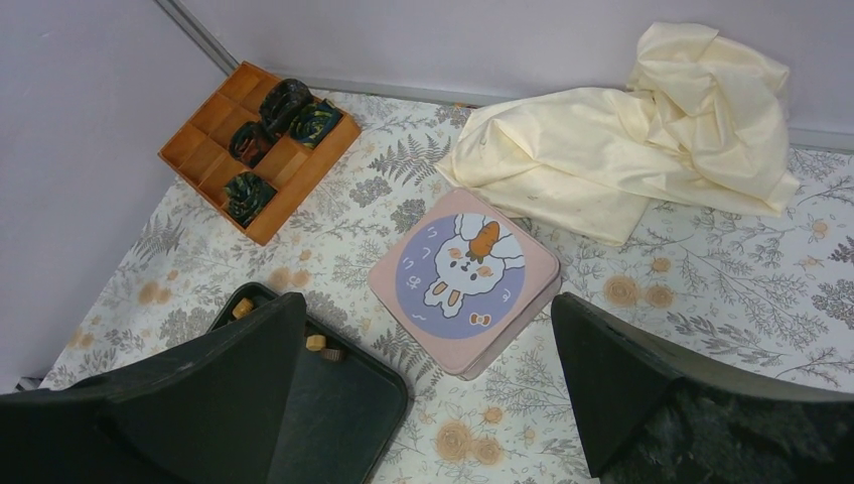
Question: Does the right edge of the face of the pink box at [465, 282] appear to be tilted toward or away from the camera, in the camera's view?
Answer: Toward the camera.

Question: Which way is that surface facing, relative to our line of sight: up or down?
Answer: Up.

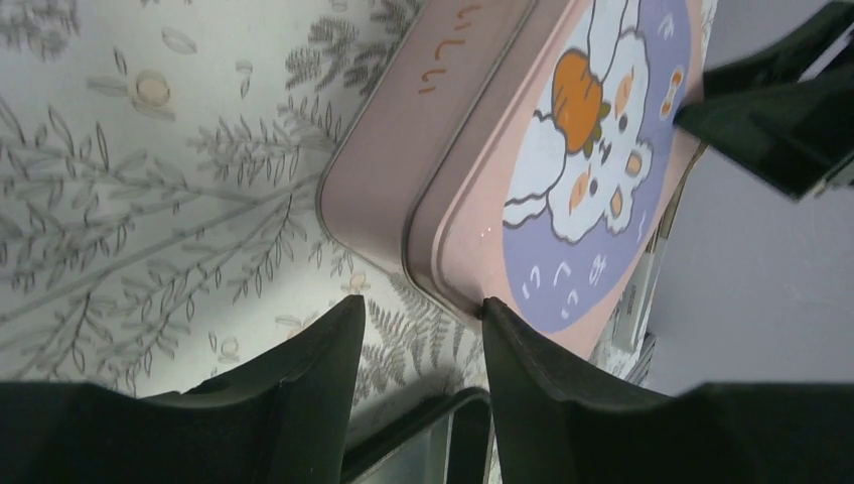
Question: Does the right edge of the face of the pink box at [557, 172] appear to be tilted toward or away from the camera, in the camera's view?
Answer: Away from the camera.

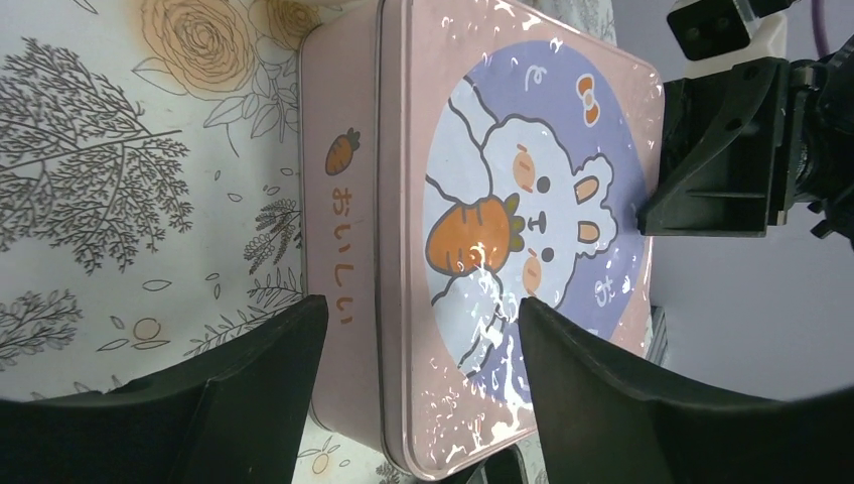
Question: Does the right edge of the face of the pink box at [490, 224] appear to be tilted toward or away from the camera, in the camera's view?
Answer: Away from the camera.

